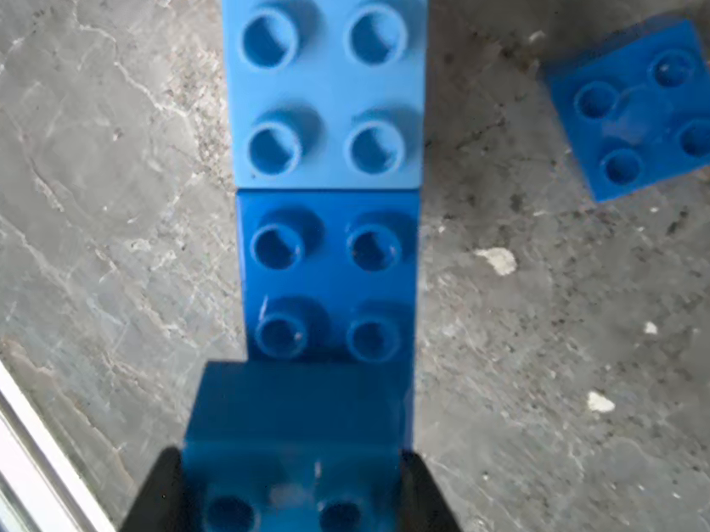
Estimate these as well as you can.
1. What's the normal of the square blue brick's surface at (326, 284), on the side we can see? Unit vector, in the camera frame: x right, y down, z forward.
x=-0.01, y=0.42, z=-0.91
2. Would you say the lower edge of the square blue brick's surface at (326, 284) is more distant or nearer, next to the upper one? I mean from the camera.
more distant
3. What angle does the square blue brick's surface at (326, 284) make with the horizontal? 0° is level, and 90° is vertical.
10 degrees
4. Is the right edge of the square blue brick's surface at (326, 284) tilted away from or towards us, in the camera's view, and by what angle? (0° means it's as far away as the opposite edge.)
4 degrees towards us
